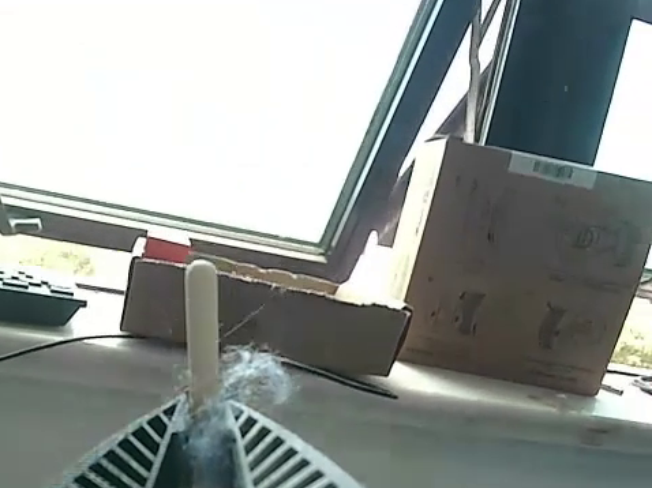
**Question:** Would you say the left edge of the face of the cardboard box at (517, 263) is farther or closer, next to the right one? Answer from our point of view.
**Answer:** closer

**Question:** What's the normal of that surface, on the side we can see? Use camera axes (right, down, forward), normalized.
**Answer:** x=0.18, y=0.07, z=-0.98

